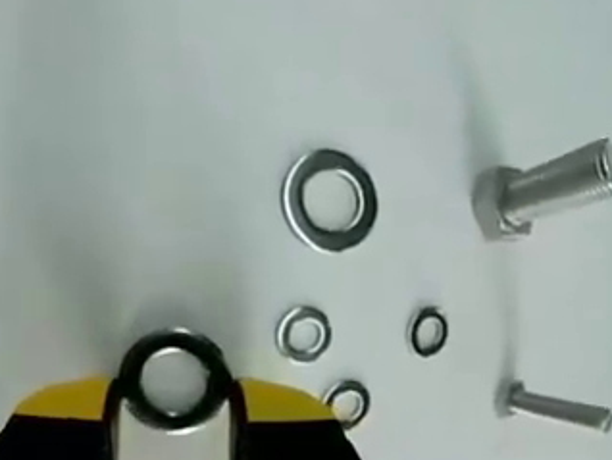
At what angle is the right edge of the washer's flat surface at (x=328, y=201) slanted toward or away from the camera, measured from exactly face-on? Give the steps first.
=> Normal (right, down, forward): [0.31, -0.15, -0.94]
Result: 21 deg away
